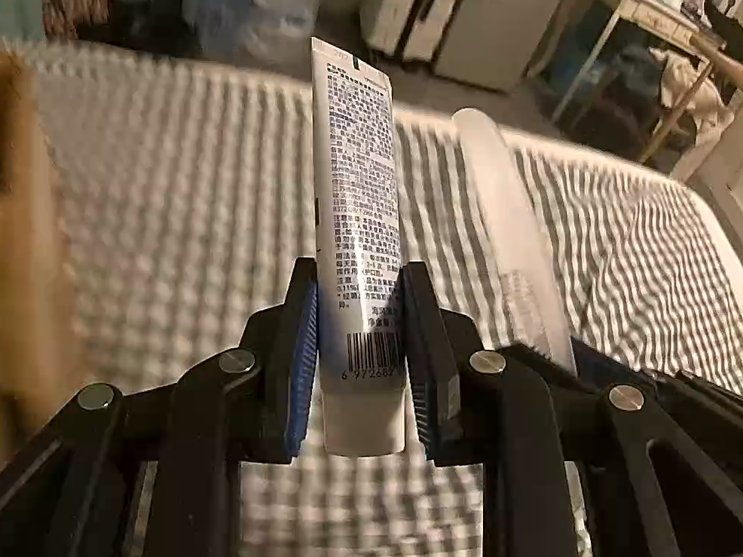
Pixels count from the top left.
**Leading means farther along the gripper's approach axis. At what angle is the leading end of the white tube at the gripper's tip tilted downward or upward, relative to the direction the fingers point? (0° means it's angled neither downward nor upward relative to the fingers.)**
46° up

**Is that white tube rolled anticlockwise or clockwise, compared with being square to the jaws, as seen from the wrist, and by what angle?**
3° anticlockwise

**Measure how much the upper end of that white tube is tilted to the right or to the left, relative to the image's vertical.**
2° left

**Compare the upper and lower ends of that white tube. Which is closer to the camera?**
lower

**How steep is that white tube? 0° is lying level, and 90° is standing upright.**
15°

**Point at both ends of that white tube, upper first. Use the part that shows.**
(352,37) and (369,456)

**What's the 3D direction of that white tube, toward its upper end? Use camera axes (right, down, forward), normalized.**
x=-0.04, y=-0.97, z=0.23

